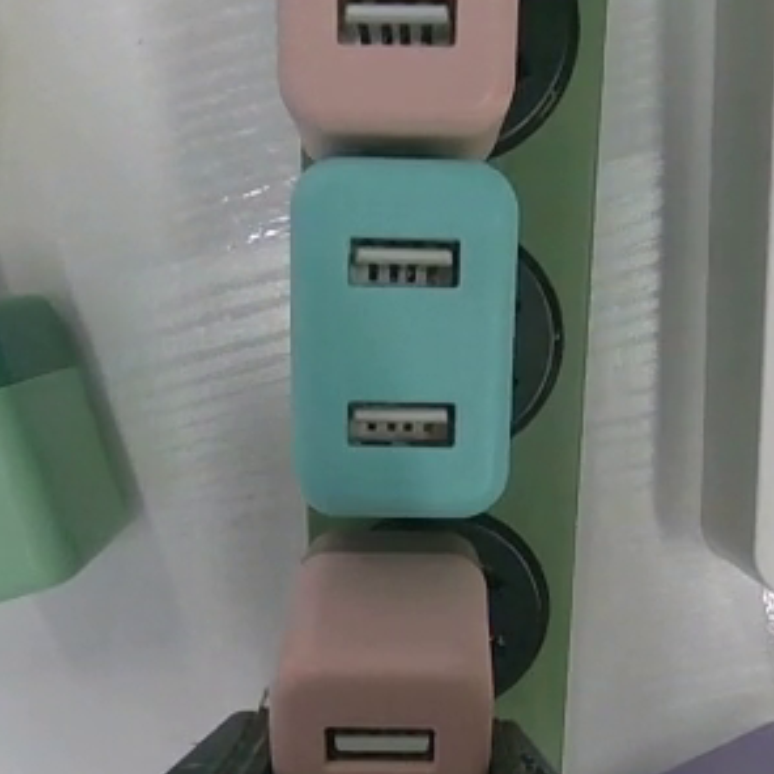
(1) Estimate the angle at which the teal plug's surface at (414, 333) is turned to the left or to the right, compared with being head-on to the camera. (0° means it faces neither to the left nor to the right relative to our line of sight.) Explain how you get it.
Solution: Normal (right, down, forward): (0.00, 0.06, -1.00)
Result: 1° right.
